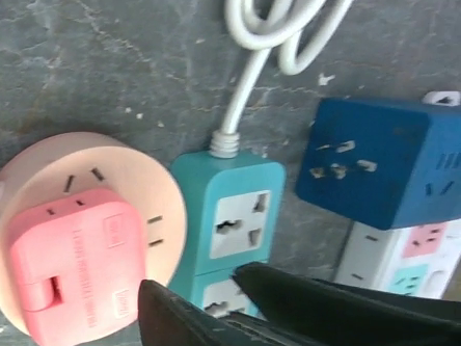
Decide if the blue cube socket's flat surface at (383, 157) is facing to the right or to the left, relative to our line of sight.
to the left
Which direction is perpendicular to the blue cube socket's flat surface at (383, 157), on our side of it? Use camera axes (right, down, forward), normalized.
[-0.71, 0.01, -0.70]
